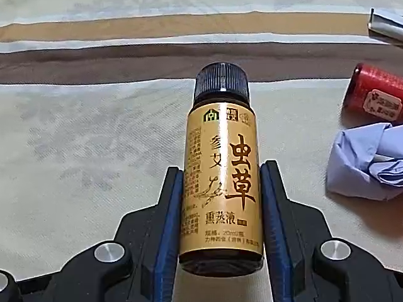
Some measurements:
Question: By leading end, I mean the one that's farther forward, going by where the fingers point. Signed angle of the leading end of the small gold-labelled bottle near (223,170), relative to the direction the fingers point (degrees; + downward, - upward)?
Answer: -34

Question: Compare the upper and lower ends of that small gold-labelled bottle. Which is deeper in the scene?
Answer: Upper.

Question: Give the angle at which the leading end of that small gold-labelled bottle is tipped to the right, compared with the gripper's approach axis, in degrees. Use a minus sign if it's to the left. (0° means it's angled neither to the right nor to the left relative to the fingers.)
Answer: 1

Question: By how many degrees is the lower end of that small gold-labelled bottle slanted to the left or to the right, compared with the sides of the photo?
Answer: 1° left.

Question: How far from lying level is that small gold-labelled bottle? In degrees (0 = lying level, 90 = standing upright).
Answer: 3°.

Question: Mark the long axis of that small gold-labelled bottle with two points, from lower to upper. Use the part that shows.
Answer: (221,277) and (224,62)

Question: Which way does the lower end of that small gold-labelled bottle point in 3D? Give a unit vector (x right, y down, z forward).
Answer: x=-0.04, y=0.86, z=-0.51

